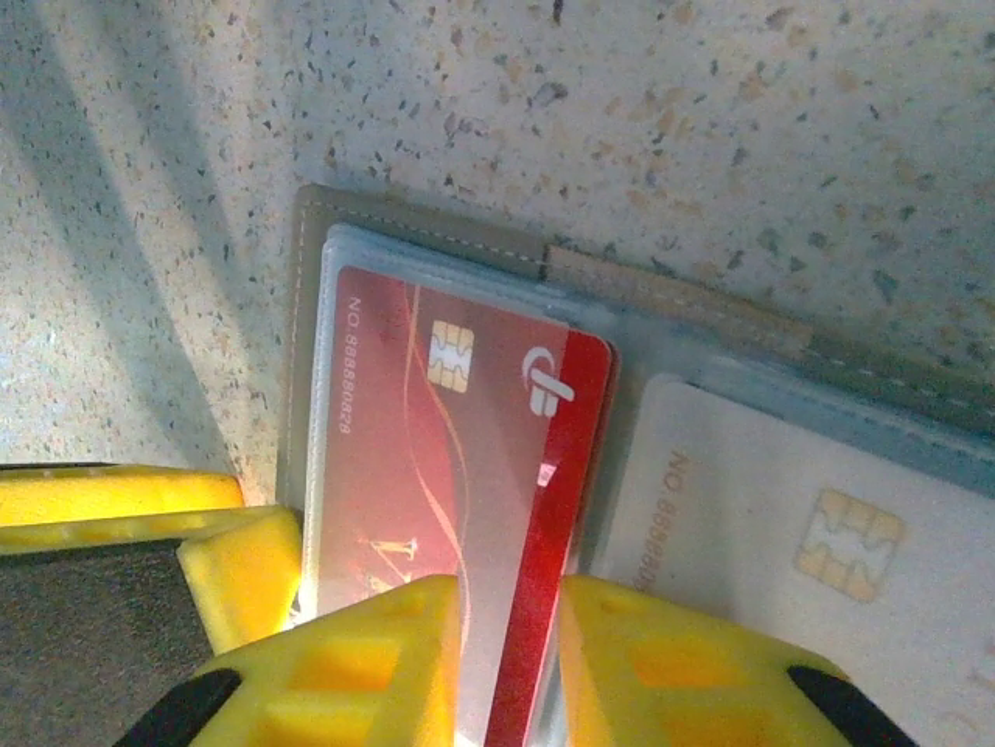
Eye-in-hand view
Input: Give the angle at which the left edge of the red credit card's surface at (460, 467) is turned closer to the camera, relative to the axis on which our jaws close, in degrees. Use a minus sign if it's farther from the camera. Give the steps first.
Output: Normal (right, down, forward): [-0.54, 0.18, -0.82]
Line between the fingertips: [1.00, -0.01, -0.01]
Result: -32
